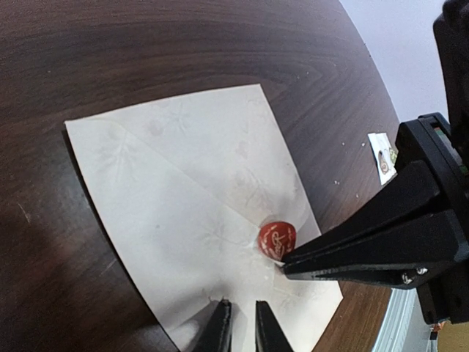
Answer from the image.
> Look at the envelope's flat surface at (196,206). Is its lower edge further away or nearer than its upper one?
Nearer
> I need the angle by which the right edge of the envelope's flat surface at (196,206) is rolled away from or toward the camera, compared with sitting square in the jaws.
Away from the camera by 41 degrees
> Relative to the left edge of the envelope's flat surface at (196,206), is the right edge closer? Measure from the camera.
No
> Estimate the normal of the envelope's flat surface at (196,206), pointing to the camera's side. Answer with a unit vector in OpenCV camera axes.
[0.63, -0.22, -0.74]
